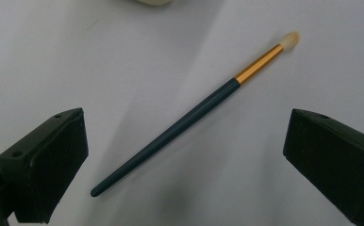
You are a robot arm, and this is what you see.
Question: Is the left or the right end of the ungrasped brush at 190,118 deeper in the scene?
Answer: right

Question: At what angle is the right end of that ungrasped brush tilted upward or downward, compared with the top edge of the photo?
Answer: up by 38°

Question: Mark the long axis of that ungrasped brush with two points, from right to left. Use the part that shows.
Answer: 298,33 and 91,195

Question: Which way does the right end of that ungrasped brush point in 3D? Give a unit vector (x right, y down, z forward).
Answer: x=0.78, y=-0.62, z=0.09

